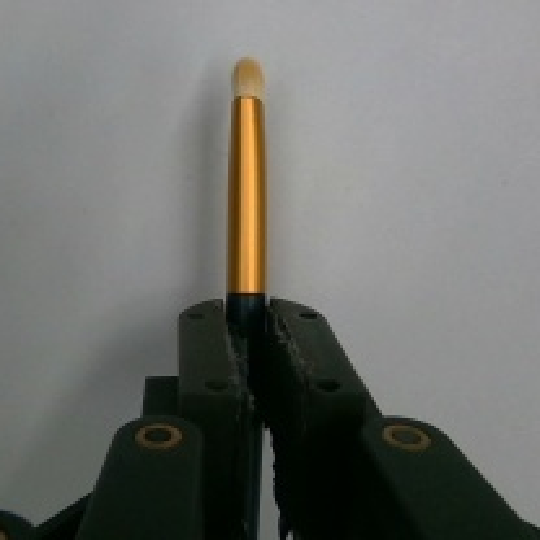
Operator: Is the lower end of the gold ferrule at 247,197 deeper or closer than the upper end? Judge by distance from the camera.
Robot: closer
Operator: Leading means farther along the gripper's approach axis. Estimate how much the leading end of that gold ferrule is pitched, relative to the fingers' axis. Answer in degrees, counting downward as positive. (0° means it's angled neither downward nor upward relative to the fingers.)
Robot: -69
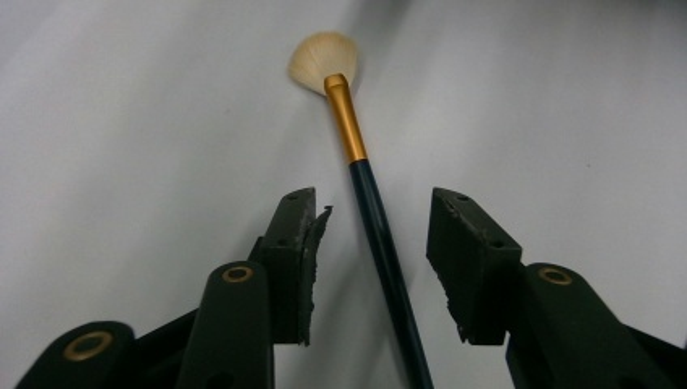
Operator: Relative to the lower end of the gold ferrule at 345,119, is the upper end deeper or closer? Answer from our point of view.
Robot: deeper
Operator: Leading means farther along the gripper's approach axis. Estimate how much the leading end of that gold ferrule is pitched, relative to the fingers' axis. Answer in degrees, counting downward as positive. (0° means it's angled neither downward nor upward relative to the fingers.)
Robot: -57
